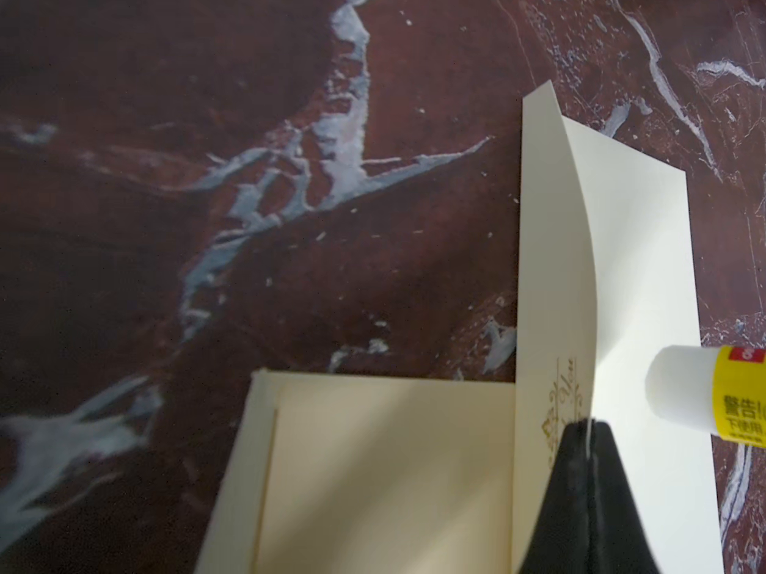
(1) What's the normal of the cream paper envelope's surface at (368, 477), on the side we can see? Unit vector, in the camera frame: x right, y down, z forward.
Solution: [0.30, -0.09, -0.95]
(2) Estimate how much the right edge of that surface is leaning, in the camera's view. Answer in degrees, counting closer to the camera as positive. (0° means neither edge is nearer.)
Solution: -18
